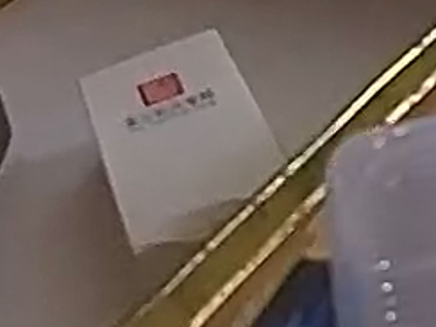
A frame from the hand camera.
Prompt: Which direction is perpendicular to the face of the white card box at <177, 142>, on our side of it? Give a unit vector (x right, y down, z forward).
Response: x=-0.23, y=-0.78, z=-0.59

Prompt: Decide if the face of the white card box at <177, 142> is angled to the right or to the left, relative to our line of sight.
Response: Left

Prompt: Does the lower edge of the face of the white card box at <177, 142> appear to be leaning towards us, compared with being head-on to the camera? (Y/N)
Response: Y

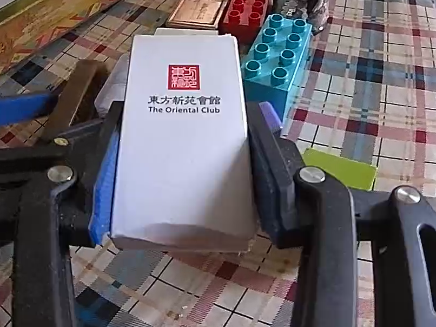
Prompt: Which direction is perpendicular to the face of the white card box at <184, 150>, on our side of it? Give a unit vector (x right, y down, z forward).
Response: x=0.11, y=-0.37, z=-0.92

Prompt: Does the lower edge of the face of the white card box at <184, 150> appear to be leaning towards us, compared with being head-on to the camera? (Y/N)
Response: Y

